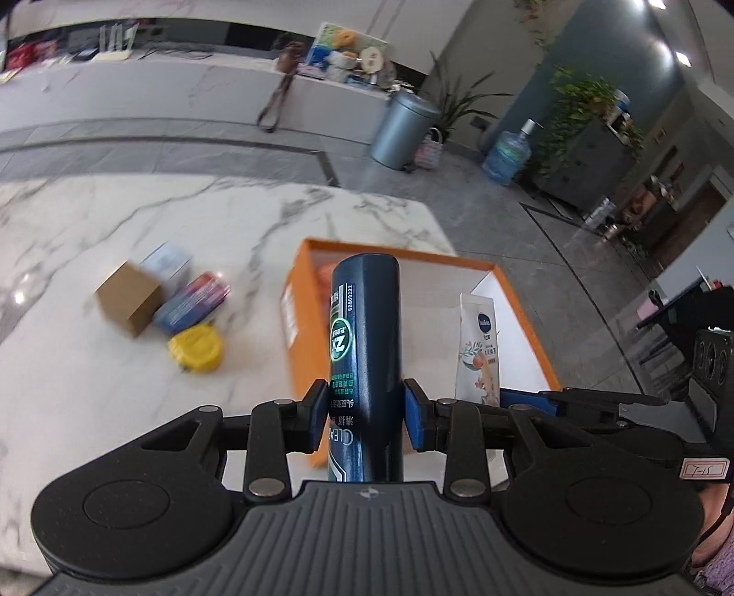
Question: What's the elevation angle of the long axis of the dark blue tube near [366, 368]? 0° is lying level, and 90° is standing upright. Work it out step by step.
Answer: Ends: upper [368, 253]; lower [365, 482]
Axis, lower to upper (right, down, forward): (0.01, -0.98, 0.22)
Up: (0.39, -0.61, -0.69)
Result: 27°

